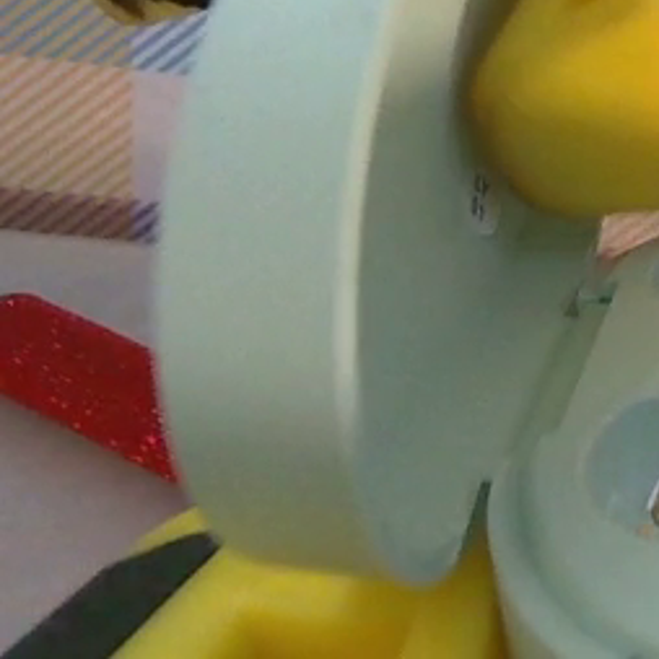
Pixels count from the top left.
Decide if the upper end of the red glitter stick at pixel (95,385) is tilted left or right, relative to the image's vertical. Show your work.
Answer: Ends: upper (15,288); lower (173,480)
Result: left
